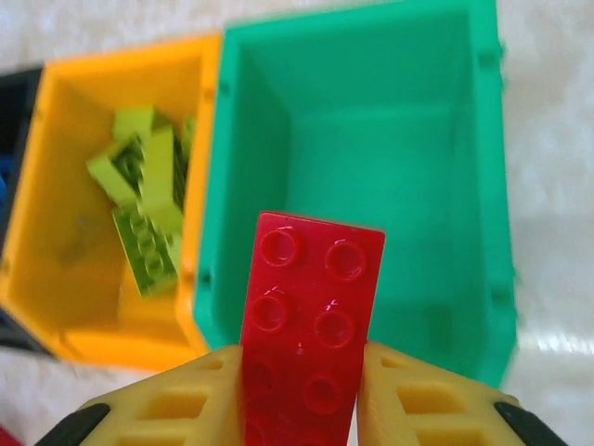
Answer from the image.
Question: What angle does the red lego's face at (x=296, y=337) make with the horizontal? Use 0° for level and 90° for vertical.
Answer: 16 degrees

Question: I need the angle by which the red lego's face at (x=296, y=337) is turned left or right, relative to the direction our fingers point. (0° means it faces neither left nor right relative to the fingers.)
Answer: 9 degrees left

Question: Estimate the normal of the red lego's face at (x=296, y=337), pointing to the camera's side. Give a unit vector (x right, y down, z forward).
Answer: [-0.14, 0.02, -0.99]

